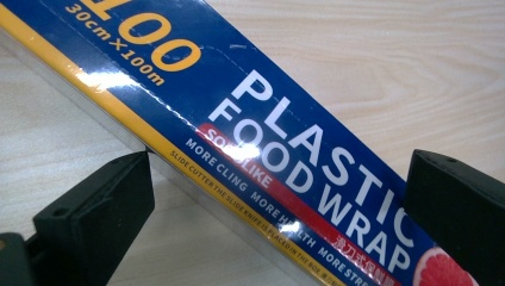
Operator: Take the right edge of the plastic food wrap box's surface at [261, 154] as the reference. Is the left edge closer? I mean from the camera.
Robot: yes
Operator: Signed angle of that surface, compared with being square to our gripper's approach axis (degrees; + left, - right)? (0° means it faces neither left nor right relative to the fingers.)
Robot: -20
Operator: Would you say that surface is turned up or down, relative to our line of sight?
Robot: up
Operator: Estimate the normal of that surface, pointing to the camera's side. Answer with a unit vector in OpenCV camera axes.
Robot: (0.30, -0.26, -0.92)
